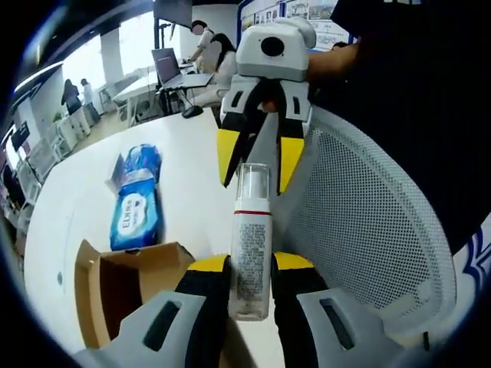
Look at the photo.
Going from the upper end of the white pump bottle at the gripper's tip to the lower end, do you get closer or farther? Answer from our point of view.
closer
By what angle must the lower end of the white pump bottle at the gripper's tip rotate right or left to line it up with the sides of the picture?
turn it 3 degrees right
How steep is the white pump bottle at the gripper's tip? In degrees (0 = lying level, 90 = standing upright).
14 degrees
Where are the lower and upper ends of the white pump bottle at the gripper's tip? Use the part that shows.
column 247, row 321 and column 254, row 163
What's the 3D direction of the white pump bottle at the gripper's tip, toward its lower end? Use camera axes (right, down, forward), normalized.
[-0.06, 0.88, -0.47]
